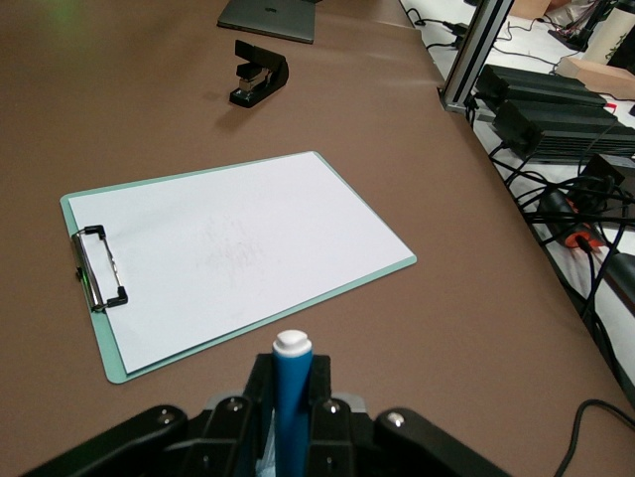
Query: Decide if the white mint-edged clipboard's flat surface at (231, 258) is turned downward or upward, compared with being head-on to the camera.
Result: Up.
